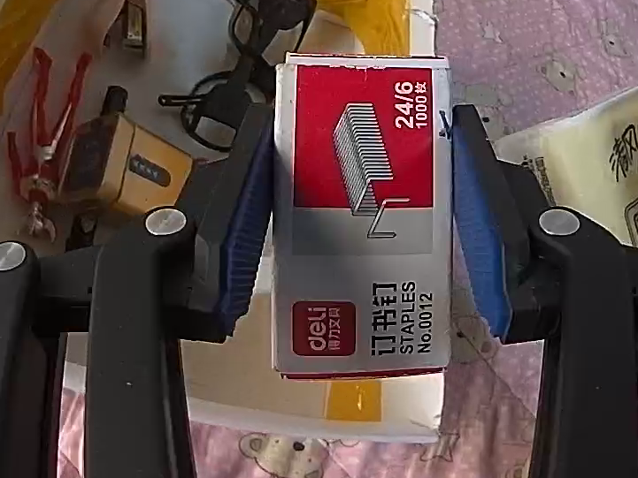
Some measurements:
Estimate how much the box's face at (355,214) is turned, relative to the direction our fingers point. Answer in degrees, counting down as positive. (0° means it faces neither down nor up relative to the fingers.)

-35

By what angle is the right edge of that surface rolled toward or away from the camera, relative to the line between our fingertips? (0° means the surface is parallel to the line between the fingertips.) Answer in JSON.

{"direction": "away", "degrees": 5}

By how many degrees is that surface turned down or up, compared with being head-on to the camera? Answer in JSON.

{"direction": "down", "degrees": 5}

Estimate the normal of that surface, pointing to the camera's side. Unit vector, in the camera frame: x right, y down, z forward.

x=0.02, y=0.13, z=-0.99

